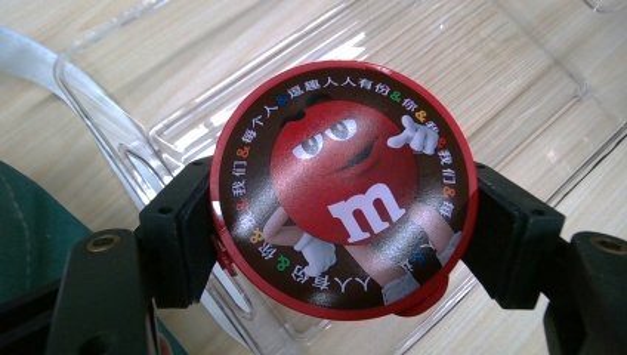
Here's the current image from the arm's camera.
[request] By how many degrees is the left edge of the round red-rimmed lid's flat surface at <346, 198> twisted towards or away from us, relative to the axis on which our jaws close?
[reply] 1° towards
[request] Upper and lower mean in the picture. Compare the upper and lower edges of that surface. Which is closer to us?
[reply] Lower
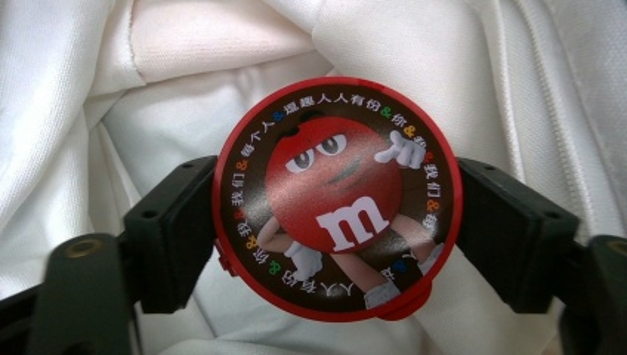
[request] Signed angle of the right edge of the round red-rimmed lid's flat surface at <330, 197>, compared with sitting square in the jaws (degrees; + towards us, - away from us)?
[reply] 3
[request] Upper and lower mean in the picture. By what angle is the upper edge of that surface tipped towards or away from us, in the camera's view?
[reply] 5° away
